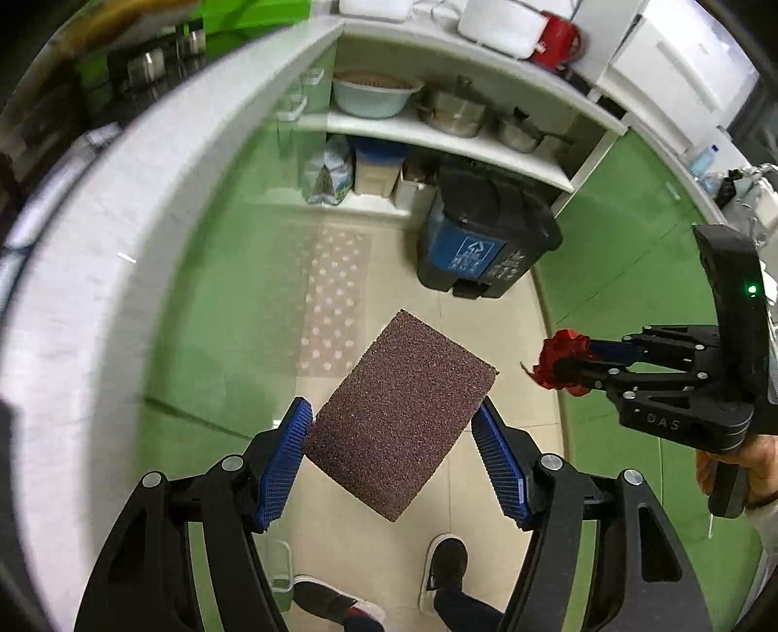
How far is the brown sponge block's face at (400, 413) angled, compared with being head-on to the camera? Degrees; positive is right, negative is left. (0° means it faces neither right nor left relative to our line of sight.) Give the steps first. Normal (right, down, forward): (-0.03, -0.49, -0.87)
Result: 0
